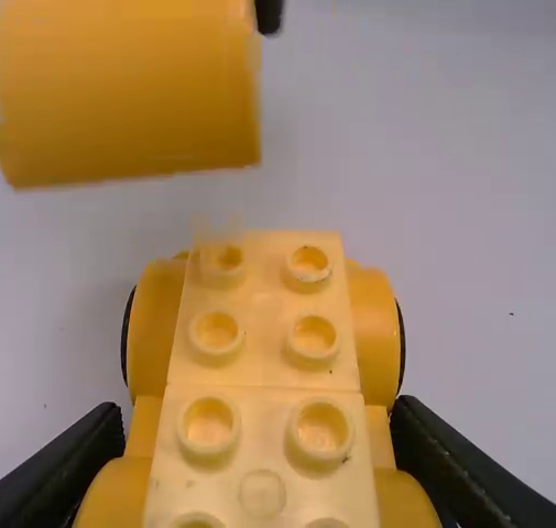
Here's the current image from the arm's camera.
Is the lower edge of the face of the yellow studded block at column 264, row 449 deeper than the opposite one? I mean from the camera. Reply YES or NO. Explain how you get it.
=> Normal (right, down, forward): [0.04, -0.65, -0.76]
Result: NO
